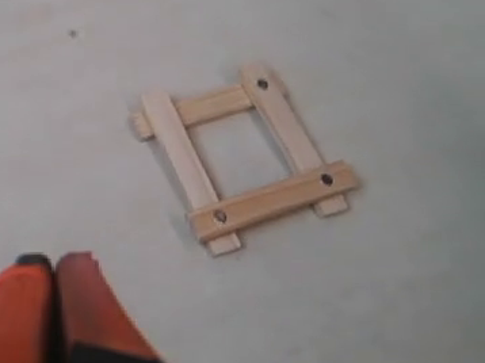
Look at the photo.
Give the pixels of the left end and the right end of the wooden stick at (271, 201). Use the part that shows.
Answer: (194, 229) and (354, 172)
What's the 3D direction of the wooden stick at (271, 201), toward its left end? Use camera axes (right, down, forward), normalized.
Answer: (-0.82, 0.30, -0.48)
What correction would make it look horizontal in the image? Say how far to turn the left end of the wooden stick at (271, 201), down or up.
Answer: turn it 19 degrees up
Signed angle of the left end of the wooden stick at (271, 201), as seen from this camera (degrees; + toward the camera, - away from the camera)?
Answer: 31
